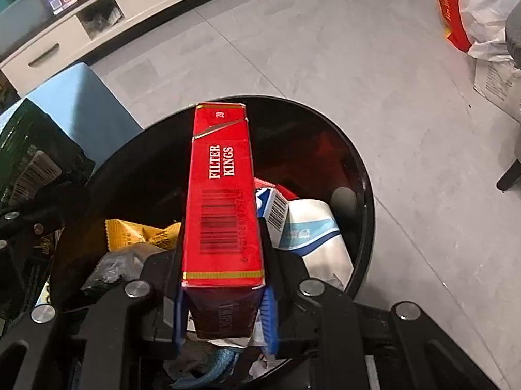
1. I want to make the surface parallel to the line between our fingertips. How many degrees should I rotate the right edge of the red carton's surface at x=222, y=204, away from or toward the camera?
0 deg.
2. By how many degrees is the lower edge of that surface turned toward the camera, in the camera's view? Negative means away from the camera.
40
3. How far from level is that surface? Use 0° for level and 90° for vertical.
21 deg.
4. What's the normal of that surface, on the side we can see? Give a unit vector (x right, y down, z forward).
x=0.07, y=-0.66, z=-0.75
